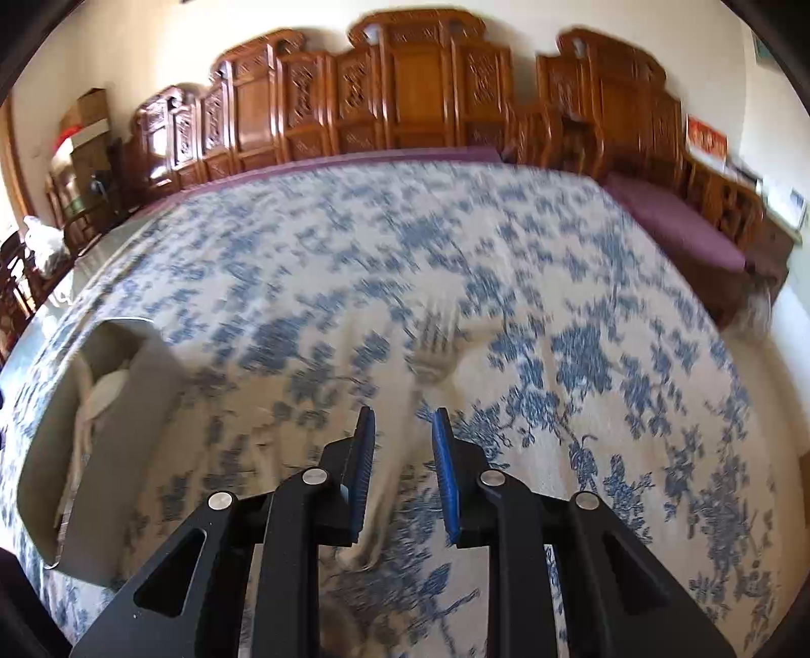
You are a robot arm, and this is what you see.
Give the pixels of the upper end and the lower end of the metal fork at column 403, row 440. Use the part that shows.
column 447, row 304 and column 355, row 571
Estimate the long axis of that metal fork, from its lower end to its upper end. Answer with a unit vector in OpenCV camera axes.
x=0.29, y=-0.69, z=0.66
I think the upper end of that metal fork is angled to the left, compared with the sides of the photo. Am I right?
nope
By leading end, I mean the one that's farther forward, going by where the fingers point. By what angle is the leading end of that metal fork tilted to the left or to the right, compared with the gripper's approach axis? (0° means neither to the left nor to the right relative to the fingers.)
to the right by 20 degrees
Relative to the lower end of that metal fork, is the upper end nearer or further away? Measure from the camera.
further away
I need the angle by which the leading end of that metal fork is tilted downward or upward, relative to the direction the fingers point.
upward by 34 degrees
